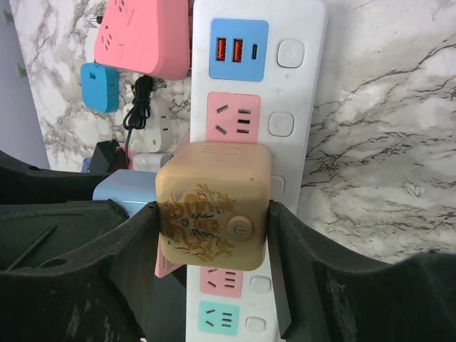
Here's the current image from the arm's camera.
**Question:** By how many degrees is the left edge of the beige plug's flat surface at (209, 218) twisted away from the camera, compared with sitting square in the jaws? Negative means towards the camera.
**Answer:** 9

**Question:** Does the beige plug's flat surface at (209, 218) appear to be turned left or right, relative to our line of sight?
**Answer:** left

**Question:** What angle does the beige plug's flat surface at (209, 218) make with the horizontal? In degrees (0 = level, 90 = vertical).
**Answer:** 29 deg

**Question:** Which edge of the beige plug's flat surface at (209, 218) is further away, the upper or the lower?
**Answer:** lower

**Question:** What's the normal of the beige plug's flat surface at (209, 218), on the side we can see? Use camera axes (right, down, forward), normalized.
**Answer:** x=-0.17, y=0.27, z=-0.95

